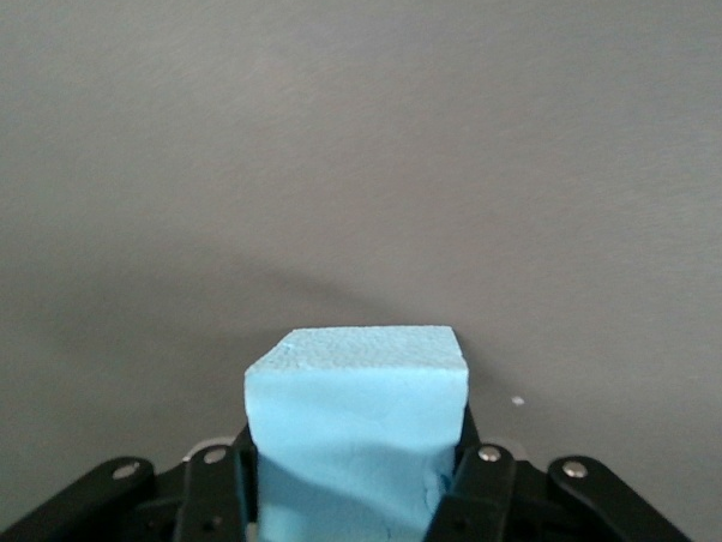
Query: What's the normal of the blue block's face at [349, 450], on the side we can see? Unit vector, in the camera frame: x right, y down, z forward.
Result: x=-0.06, y=0.10, z=-0.99
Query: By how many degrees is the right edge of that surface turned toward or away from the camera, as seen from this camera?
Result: 5° toward
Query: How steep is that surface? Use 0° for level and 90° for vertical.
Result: 6°
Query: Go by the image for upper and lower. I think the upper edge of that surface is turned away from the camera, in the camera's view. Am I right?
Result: No
